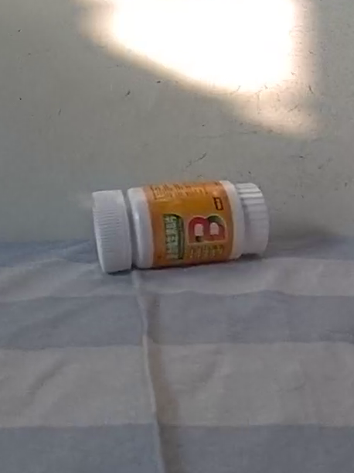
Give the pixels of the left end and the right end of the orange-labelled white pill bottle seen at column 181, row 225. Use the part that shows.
column 95, row 241 and column 268, row 212
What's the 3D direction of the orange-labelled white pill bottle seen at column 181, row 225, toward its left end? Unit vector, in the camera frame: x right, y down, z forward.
[-0.97, 0.17, -0.18]
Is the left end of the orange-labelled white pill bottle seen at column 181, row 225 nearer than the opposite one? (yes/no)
Yes.
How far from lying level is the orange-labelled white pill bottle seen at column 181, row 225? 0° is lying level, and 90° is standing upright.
4 degrees.
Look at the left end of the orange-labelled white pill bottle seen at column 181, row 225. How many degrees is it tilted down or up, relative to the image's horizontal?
9 degrees down.
